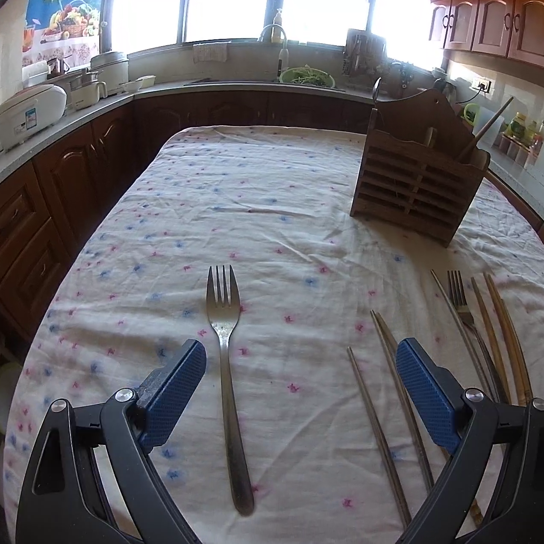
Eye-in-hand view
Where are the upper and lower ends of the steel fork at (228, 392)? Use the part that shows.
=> (223, 265) and (246, 516)
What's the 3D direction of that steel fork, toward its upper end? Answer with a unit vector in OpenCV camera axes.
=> x=-0.13, y=-0.72, z=0.68
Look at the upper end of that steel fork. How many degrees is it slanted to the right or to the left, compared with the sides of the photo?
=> Left by 5 deg.
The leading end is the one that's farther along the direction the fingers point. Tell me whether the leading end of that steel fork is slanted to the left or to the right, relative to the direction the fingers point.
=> Left.
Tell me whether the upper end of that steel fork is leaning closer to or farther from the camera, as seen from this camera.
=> Farther.
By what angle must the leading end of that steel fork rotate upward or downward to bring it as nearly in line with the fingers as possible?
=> Turn it down by 31 deg.
